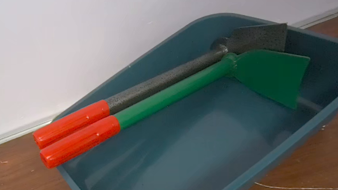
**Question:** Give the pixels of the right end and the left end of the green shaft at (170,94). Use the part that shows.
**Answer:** (235,61) and (117,122)

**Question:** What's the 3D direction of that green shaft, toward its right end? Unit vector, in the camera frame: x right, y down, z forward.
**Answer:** x=0.70, y=-0.31, z=0.64

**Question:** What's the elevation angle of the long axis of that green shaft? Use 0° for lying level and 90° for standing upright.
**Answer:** 11 degrees.

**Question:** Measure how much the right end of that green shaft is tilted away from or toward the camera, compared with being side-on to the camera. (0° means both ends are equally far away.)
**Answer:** Away by 42 degrees.

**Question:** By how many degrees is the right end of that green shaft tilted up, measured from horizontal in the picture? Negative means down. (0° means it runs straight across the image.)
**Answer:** 27

